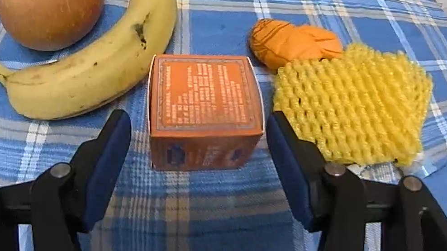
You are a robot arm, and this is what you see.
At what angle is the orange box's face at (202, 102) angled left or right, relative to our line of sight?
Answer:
right by 7 degrees
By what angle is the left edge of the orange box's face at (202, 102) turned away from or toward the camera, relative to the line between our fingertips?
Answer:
toward by 5 degrees
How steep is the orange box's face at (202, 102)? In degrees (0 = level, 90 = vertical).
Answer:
2 degrees
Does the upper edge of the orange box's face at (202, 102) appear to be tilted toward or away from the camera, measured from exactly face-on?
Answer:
away
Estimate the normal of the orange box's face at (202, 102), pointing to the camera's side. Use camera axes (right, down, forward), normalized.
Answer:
[0.16, -0.44, -0.88]
